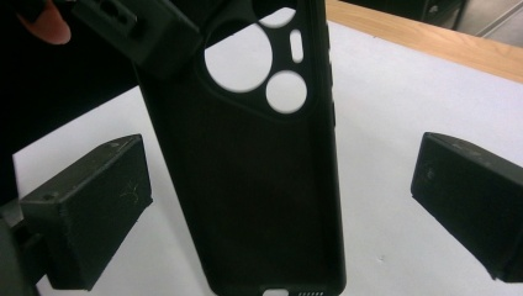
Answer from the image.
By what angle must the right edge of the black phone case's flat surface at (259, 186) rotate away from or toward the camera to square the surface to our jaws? turn it 6 degrees away from the camera
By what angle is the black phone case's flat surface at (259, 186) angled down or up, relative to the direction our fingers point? 6 degrees down
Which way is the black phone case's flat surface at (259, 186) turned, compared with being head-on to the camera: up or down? down
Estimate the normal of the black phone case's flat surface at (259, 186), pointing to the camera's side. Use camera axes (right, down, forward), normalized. (-0.09, 0.40, -0.91)
